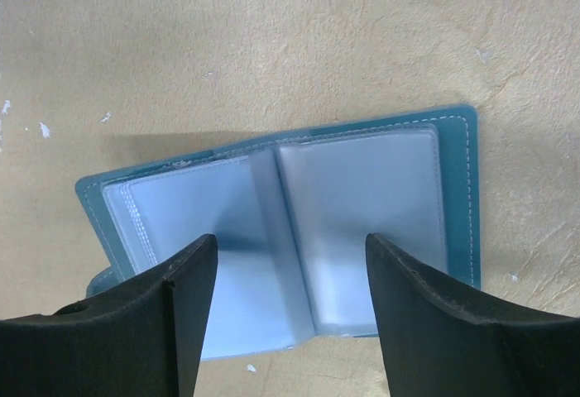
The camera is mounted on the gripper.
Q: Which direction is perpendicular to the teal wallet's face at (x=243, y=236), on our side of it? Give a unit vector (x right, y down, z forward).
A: (-0.12, 0.33, -0.94)
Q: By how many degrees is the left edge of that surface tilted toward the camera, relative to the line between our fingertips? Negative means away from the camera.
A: -6
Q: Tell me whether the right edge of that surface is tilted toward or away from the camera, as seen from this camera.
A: Toward.
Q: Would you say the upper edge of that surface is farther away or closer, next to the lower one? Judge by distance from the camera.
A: Closer.
